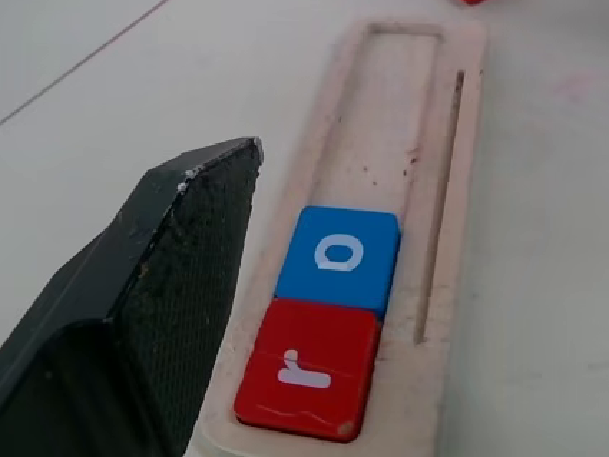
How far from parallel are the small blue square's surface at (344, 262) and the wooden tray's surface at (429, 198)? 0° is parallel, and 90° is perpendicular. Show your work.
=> Normal (right, down, forward): (-0.18, -0.56, -0.81)
Other normal: (-0.20, -0.53, -0.83)
Result: 2°
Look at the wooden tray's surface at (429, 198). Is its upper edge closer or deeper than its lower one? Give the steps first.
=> Normal (right, down, forward): (-0.20, -0.53, -0.83)
Result: deeper
